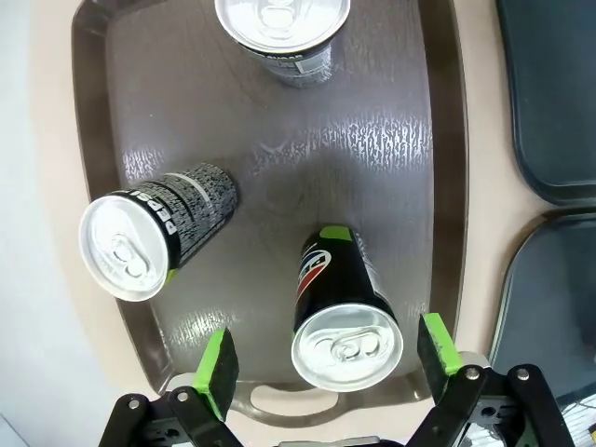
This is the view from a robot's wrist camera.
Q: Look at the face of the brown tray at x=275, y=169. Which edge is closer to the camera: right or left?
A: Right.
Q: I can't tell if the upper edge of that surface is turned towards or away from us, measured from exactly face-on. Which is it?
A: Towards.
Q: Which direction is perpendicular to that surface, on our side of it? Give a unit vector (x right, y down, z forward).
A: (-0.08, 0.30, -0.95)
